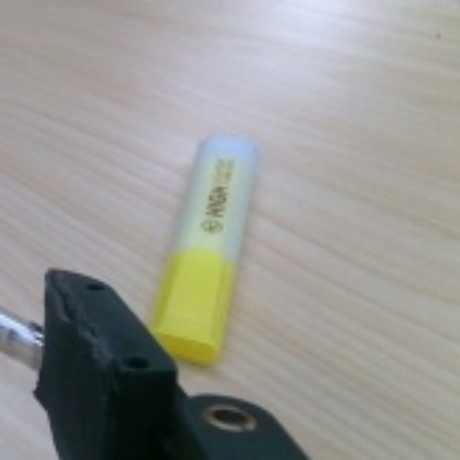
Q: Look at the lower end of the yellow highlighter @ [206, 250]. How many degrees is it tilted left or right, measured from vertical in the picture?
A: left by 13°
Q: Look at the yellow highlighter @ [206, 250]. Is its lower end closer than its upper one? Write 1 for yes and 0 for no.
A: 1
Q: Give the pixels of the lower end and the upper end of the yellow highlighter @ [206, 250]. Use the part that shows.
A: [181, 358] and [232, 136]
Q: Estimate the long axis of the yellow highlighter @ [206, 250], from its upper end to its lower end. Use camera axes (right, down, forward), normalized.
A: x=-0.11, y=0.65, z=-0.75
